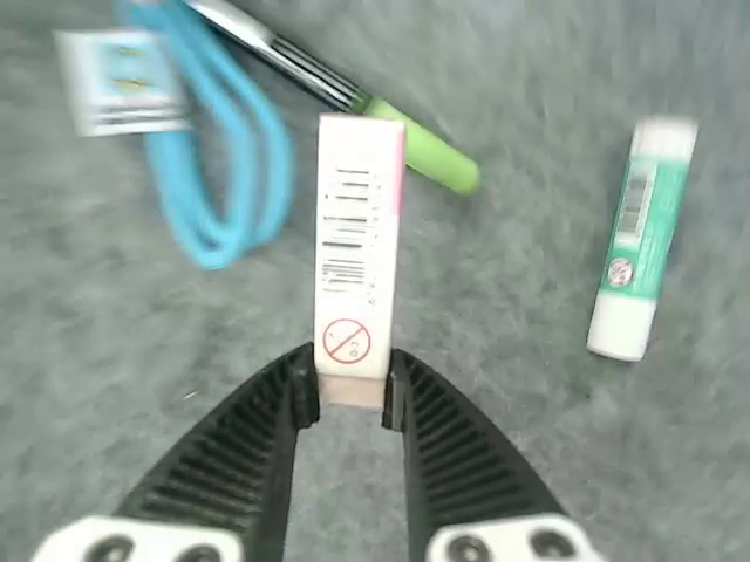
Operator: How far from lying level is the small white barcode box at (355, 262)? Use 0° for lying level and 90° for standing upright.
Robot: 9 degrees.
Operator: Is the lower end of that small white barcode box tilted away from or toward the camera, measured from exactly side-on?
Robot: Away from the camera.
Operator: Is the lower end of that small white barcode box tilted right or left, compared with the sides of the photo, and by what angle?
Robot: Left by 3 degrees.
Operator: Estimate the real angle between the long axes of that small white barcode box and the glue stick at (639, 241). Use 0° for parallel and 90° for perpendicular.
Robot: 8 degrees.
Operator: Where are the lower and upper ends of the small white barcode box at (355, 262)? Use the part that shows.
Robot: (349, 406) and (362, 116)
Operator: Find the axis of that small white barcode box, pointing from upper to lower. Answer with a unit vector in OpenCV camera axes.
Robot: x=-0.05, y=0.96, z=0.28
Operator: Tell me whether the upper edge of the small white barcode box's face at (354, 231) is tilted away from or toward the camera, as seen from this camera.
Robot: Toward the camera.
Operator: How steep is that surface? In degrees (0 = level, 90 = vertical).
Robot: 10 degrees.
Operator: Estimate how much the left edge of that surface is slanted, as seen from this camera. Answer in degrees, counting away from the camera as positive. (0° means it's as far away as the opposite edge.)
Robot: 4
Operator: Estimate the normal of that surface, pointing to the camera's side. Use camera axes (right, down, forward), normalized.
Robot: x=-0.03, y=0.26, z=-0.97
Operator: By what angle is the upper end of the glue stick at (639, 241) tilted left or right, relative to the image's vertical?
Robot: Right by 13 degrees.
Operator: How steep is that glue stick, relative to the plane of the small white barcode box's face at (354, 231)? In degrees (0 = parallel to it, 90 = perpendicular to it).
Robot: 5 degrees.
